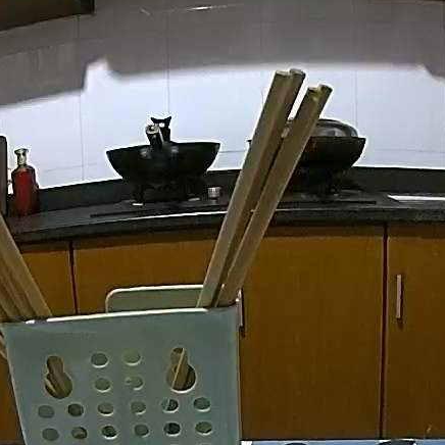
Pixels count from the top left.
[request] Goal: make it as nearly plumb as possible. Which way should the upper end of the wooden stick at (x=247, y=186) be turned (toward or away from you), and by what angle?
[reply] turn it away from me by 24°
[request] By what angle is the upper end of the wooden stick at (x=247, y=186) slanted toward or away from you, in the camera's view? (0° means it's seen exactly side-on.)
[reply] toward me by 24°
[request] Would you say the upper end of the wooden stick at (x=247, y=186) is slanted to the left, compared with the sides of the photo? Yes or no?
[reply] no
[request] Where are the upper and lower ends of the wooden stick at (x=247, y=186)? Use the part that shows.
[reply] (x=294, y=68) and (x=203, y=306)
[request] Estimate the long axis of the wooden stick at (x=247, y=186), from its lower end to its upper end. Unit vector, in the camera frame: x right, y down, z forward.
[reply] x=0.29, y=-0.84, z=-0.46
